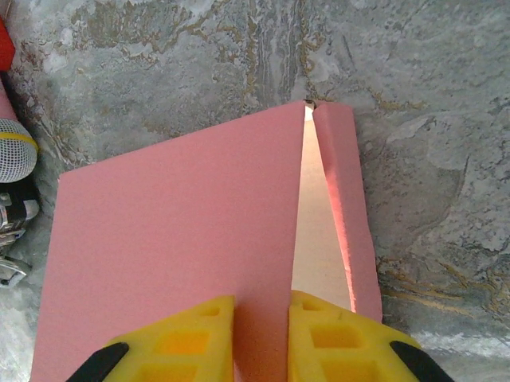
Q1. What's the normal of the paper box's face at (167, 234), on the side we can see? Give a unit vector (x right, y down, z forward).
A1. [-0.63, -0.17, -0.76]

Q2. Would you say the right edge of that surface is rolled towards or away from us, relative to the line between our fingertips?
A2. towards

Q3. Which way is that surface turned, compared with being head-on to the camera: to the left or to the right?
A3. left

